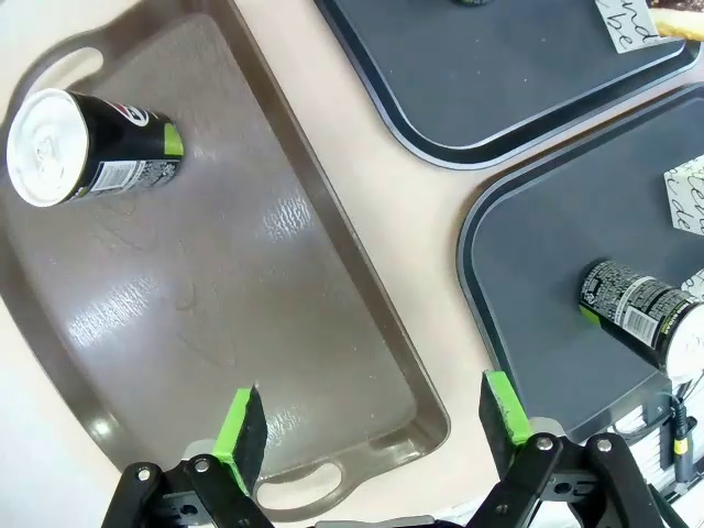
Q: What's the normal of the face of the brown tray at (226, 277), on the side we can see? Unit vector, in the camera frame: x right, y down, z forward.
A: x=0.03, y=0.24, z=-0.97
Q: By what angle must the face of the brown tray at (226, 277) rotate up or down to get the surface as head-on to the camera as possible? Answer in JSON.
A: {"turn": "up", "degrees": 17}
